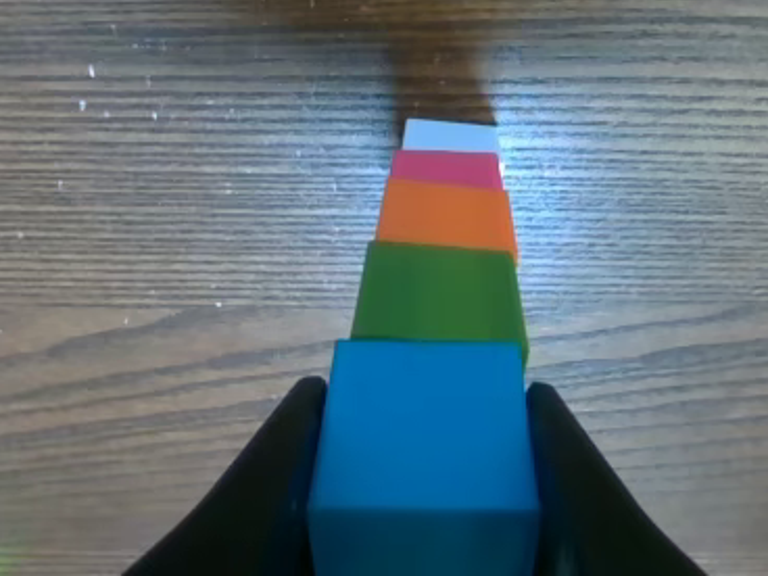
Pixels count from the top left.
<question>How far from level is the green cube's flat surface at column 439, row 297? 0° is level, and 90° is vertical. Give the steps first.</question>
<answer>Normal (right, down, forward): x=0.00, y=-0.81, z=-0.58
Up: x=-0.07, y=0.54, z=-0.84
Result: 87 degrees</answer>
